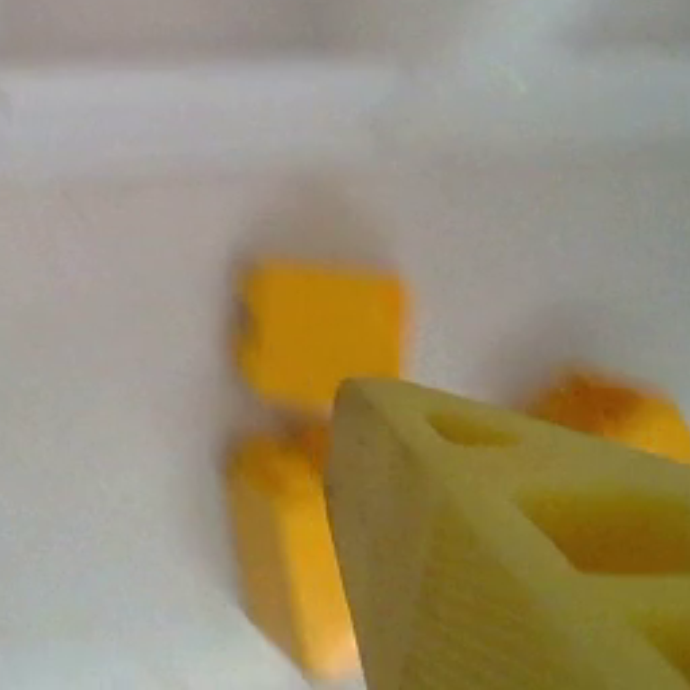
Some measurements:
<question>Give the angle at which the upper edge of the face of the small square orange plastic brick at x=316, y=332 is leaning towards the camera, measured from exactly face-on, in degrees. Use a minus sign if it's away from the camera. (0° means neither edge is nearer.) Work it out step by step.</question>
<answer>Normal (right, down, forward): x=-0.20, y=0.10, z=-0.98
Result: 5</answer>
